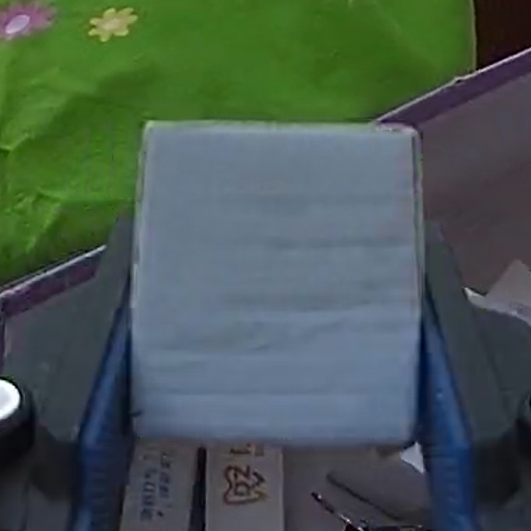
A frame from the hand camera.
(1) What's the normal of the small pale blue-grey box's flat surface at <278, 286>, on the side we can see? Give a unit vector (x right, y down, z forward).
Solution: (-0.01, -0.18, -0.98)
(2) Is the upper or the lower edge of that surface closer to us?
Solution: Lower.
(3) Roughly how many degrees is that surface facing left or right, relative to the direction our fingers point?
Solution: 0 degrees.
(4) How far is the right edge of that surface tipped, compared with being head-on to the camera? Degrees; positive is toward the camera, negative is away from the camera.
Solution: 0
